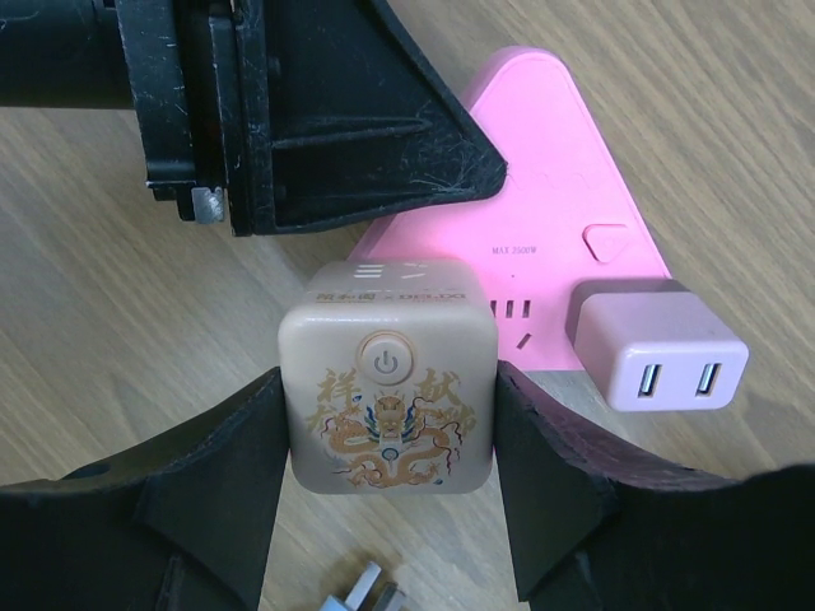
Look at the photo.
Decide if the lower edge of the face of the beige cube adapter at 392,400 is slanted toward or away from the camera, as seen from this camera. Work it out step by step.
Normal (right, down, forward): x=-0.01, y=0.23, z=-0.97
Result: away
